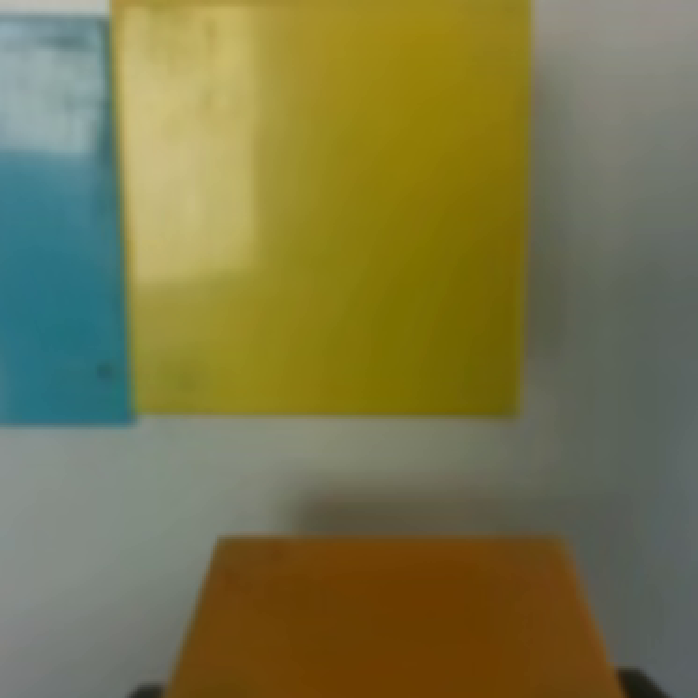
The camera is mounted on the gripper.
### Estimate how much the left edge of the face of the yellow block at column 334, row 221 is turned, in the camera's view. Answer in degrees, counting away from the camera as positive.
-3

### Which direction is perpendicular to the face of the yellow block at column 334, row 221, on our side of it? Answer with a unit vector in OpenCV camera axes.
(0.07, 0.19, -0.98)

